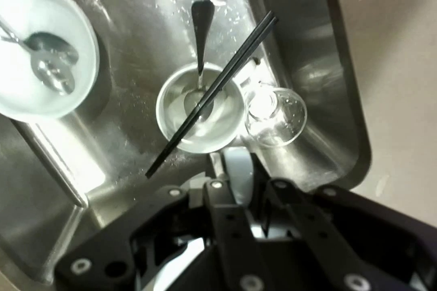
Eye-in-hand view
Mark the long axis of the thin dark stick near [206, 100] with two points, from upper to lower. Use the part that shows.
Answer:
[274, 13] and [146, 176]
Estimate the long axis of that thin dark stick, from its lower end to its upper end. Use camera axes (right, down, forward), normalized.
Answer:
(0.63, -0.74, -0.24)
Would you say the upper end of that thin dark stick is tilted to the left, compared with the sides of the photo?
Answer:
no
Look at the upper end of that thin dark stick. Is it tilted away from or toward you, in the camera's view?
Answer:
toward
